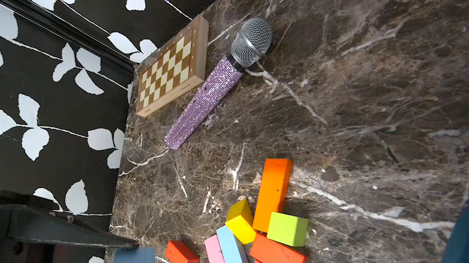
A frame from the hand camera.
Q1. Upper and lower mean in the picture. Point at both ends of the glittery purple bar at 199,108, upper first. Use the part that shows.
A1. 234,64 and 168,146

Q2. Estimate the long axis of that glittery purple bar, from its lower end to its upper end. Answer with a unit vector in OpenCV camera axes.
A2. [0.70, -0.63, -0.35]

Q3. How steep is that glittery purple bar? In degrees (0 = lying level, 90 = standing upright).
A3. 3 deg

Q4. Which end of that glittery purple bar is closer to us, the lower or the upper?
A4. the upper end

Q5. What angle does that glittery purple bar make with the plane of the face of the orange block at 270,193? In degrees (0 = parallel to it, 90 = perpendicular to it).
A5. 3 deg

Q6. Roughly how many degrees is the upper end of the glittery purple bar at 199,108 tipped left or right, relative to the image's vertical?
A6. right by 39 deg

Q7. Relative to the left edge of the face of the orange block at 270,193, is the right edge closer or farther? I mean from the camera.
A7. closer

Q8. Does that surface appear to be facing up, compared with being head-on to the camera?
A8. yes

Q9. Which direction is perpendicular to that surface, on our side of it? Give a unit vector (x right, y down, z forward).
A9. [-0.59, -0.32, -0.74]

